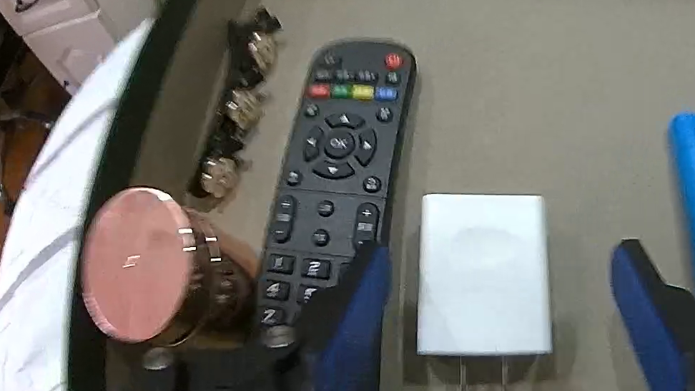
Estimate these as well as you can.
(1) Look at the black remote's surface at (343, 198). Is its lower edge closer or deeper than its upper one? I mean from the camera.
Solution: Closer.
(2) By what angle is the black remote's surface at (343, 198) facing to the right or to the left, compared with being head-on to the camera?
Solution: 15° to the left.
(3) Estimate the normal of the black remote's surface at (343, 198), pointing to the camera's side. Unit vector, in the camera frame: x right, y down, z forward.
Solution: x=-0.23, y=-0.41, z=-0.88
